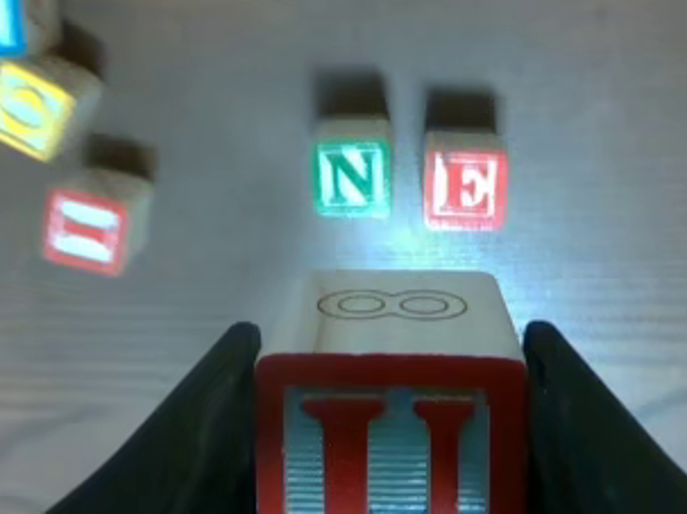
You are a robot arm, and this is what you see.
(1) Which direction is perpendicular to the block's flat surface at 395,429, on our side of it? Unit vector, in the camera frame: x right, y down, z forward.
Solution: (-0.08, 0.27, -0.96)
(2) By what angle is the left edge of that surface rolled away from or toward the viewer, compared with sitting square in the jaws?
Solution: 2 deg away from the viewer
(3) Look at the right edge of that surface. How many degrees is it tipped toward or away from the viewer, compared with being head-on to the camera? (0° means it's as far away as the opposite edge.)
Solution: 1 deg toward the viewer
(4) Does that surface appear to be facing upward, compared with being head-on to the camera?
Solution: no
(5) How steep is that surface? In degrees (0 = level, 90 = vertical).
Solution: 9 deg
